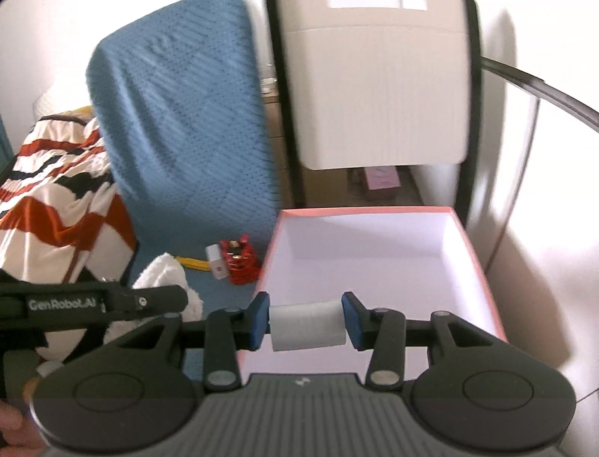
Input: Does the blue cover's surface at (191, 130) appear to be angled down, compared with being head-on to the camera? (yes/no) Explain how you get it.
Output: Normal (right, down, forward): (-0.16, 0.53, -0.84)
Result: yes
